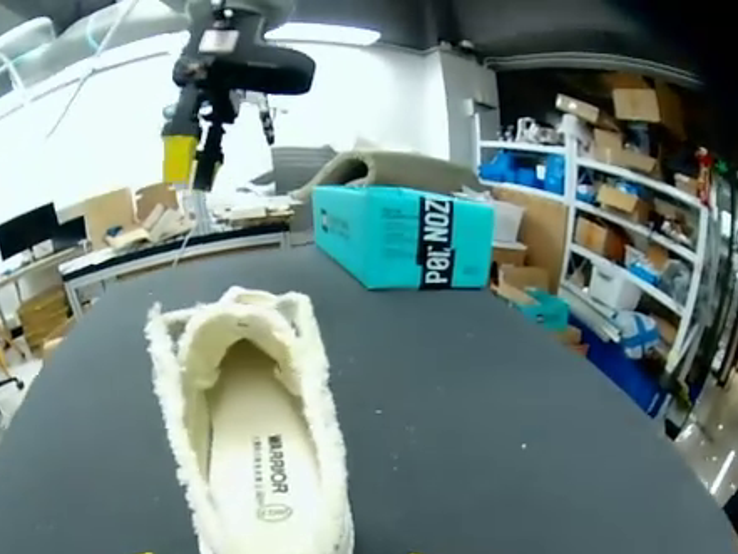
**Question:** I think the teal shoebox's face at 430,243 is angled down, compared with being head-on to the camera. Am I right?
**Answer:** yes

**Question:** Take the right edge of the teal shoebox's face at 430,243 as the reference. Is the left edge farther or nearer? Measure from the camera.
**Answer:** nearer

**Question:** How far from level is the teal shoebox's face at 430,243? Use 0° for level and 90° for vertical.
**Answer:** 88 degrees

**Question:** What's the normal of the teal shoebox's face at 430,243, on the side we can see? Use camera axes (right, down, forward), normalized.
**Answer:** x=0.35, y=0.30, z=-0.89

